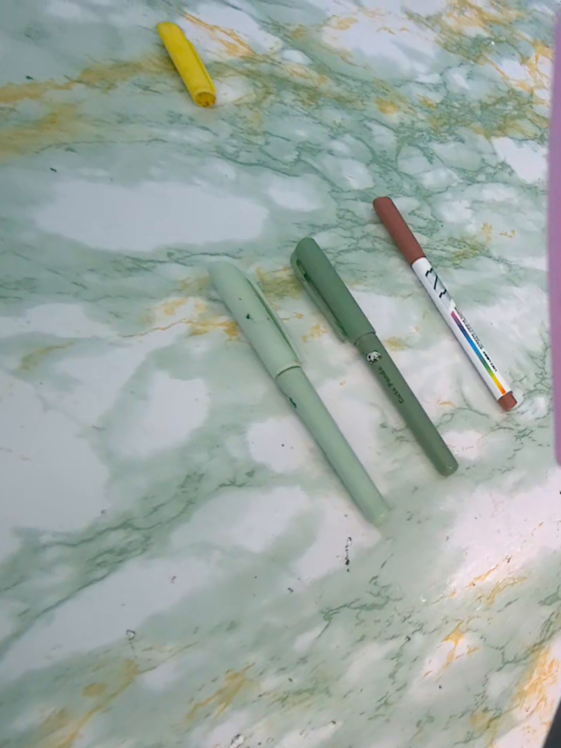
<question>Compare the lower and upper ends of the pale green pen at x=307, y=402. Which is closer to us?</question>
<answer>The lower end.</answer>
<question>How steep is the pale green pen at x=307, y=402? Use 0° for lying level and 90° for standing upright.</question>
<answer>2 degrees.</answer>
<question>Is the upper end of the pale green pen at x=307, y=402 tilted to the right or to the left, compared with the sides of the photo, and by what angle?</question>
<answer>31 degrees to the left.</answer>
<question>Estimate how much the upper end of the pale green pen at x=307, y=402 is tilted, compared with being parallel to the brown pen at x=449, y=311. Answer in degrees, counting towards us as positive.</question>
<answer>2</answer>
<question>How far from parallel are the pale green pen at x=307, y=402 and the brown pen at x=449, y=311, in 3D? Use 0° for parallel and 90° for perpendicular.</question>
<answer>2 degrees.</answer>
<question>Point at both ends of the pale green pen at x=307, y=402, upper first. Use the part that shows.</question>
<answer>x=221, y=261 and x=381, y=522</answer>
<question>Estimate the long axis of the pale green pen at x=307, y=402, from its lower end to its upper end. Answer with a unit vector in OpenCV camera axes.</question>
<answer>[-0.44, -0.82, 0.35]</answer>
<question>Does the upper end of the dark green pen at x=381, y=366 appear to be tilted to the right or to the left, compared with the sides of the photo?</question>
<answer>To the left.</answer>
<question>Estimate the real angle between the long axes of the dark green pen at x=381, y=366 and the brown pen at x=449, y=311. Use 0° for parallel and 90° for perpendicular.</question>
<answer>3 degrees.</answer>
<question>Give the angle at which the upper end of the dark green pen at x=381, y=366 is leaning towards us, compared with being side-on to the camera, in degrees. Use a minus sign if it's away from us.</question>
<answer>-18</answer>
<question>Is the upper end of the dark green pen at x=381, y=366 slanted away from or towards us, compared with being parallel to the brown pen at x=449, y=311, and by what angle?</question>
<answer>1 degree towards us.</answer>
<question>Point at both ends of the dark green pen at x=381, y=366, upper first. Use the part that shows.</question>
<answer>x=296, y=242 and x=454, y=471</answer>
